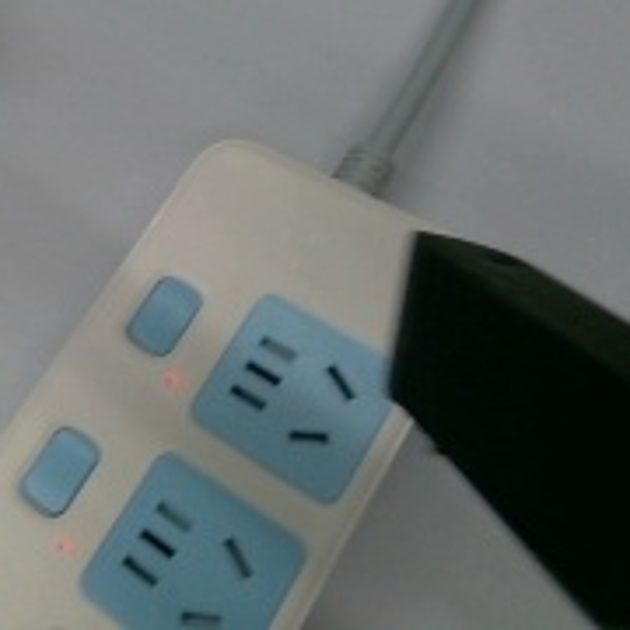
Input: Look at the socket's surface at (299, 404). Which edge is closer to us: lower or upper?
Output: lower
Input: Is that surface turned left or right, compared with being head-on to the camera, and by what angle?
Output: right by 6 degrees
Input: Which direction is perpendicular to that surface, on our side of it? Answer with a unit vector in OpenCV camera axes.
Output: (0.12, -0.31, -0.94)
